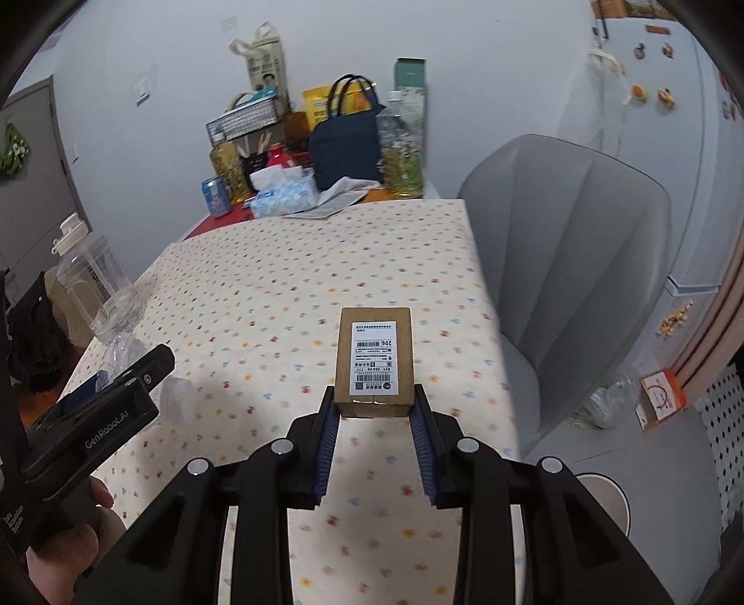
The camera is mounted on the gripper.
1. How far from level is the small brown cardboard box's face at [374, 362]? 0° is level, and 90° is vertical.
16 deg
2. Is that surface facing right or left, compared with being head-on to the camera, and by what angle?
1 deg right
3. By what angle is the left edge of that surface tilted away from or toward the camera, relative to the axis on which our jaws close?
1 deg toward the camera
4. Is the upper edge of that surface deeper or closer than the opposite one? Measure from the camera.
Deeper
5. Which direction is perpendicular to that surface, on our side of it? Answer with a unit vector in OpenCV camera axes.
x=0.01, y=-0.58, z=-0.82
